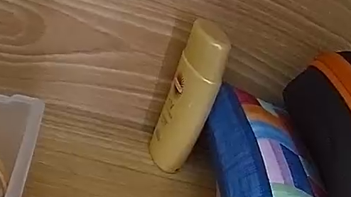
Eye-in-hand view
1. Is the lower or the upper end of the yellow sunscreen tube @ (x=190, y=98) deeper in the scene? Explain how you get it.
Ends: lower (x=159, y=169); upper (x=216, y=25)
Axis, upper to lower (right, down, forward): x=-0.37, y=0.82, z=0.45
Result: lower
